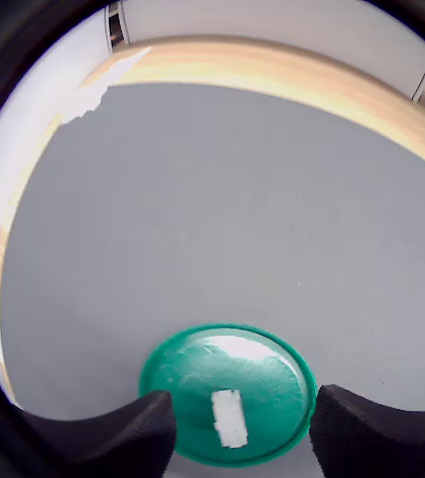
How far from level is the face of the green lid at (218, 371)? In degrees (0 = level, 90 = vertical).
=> 0 degrees
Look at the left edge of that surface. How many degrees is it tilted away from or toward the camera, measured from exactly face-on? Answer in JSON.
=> {"direction": "away", "degrees": 5}
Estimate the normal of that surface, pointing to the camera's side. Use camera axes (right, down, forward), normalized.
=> x=-0.10, y=-0.29, z=-0.95
